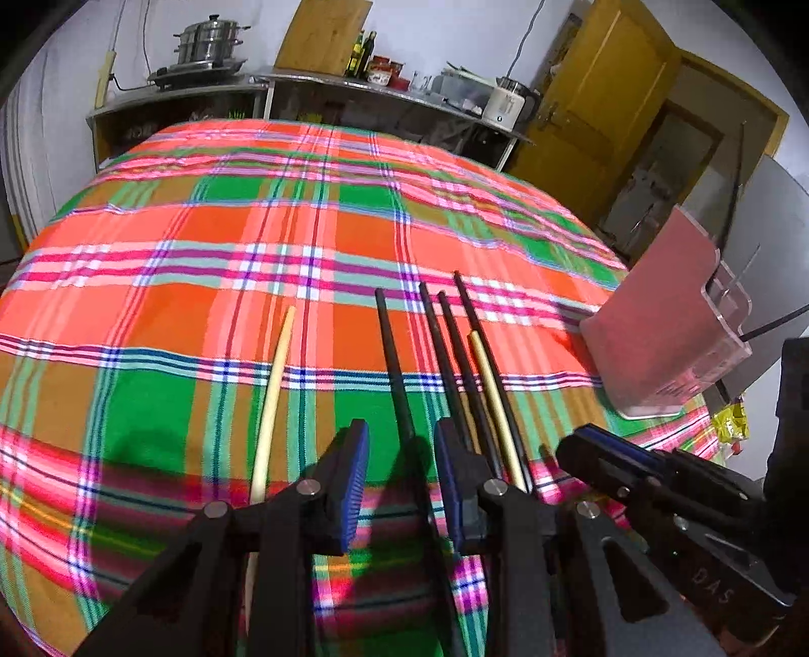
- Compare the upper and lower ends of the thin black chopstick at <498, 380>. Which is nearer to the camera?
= the lower end
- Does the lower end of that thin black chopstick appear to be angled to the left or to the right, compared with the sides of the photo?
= to the right
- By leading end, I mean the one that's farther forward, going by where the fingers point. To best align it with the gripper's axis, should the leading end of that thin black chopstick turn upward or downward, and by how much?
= turn it downward by 41 deg
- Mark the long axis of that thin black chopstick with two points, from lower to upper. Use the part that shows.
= <533, 492> and <454, 271>
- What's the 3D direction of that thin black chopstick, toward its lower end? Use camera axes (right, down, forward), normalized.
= [0.18, 0.78, -0.60]
